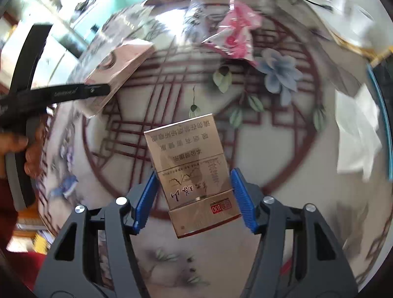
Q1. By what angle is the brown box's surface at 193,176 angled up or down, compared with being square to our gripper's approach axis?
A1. 27° up

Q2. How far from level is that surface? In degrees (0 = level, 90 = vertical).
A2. 24°

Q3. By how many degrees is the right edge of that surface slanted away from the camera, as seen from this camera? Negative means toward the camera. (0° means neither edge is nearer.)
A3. 7

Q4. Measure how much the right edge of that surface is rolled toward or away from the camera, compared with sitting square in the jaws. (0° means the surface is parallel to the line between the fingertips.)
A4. 7° away

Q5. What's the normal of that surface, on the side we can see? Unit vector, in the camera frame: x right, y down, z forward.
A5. (0.14, -0.10, -0.99)

